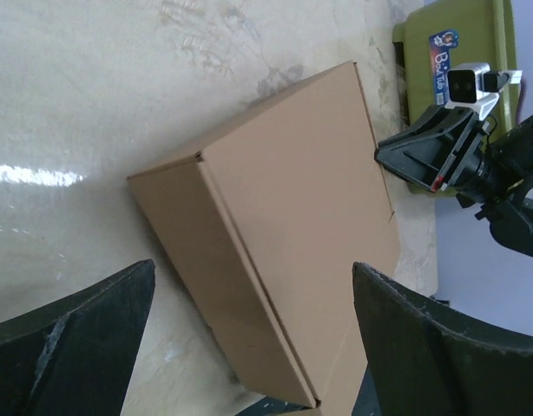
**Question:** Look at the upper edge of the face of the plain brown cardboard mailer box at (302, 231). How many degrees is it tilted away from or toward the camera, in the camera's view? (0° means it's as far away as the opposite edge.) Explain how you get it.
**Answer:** Normal (right, down, forward): (0.80, -0.11, -0.59)
Result: 8° away from the camera

